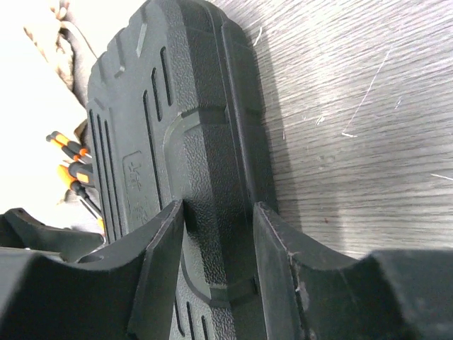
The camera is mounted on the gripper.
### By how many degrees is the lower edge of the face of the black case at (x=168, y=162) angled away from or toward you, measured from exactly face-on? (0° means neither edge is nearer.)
Away by 6°.

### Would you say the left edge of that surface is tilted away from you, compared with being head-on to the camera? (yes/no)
Yes.

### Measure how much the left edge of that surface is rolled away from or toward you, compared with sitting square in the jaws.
Away by 45°.

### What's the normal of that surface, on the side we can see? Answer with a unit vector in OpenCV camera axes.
[-0.70, 0.07, -0.71]

